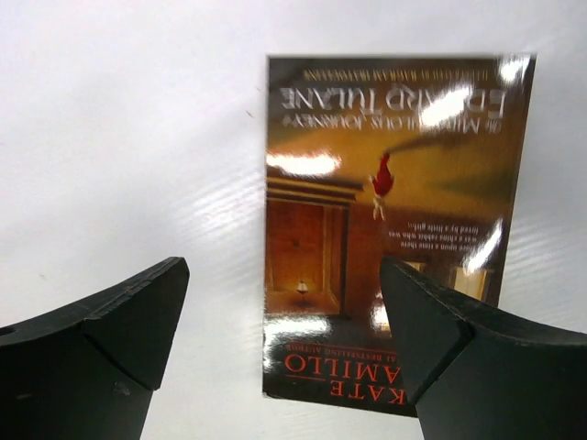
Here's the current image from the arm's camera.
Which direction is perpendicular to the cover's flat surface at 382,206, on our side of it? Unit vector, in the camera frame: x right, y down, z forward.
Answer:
x=-0.15, y=0.19, z=-0.97
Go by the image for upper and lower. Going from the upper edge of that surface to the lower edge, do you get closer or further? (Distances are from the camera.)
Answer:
Further.
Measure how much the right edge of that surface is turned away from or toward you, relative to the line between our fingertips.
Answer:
8 deg toward.
